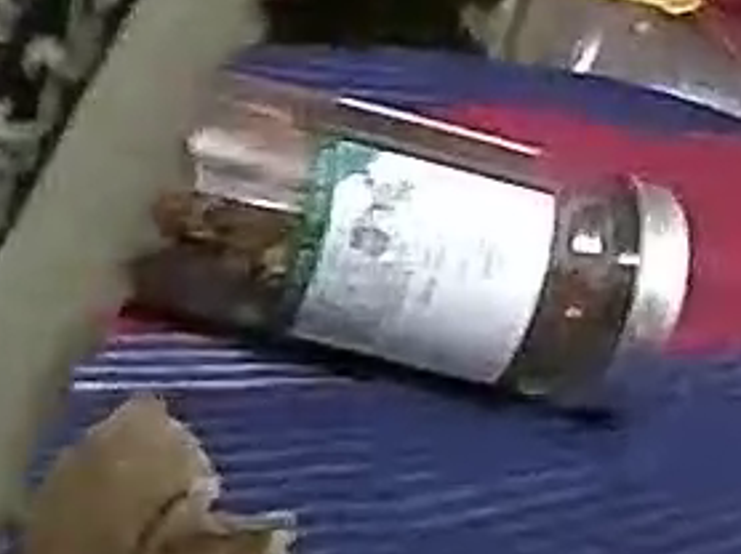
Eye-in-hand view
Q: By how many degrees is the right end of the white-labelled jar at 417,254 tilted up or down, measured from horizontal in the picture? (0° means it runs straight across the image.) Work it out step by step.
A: Ends: right 683,320; left 147,190
Result: down by 14°
